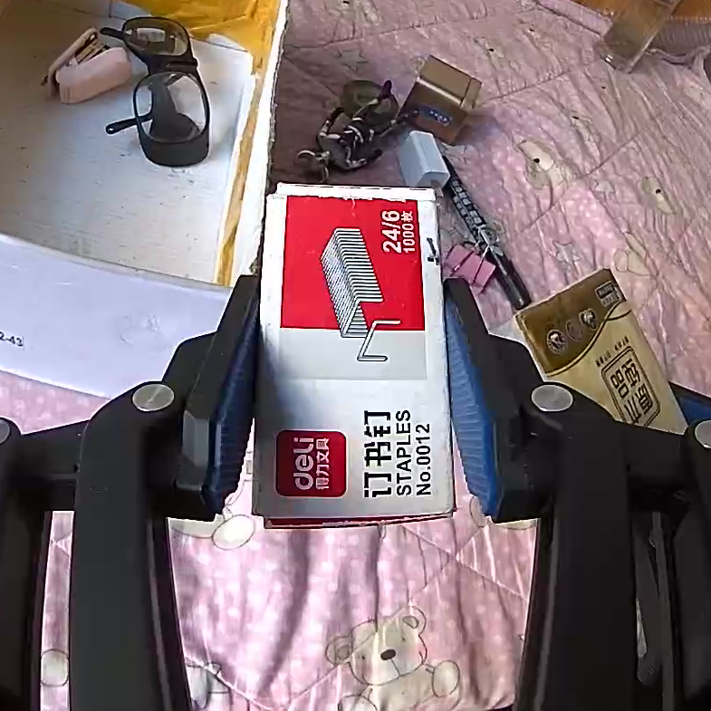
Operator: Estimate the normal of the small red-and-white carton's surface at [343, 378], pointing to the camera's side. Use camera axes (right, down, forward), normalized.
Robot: x=0.08, y=-0.15, z=-0.98
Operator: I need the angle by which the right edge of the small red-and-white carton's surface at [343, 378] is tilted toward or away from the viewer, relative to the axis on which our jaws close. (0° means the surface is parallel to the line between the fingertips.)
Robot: 3 degrees away
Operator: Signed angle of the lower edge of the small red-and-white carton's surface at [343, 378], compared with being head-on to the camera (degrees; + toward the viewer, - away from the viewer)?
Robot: 7
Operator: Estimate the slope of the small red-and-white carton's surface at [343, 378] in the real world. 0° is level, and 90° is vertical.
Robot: 22 degrees
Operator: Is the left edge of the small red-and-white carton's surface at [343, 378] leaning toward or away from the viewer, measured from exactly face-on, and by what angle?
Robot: 4 degrees toward
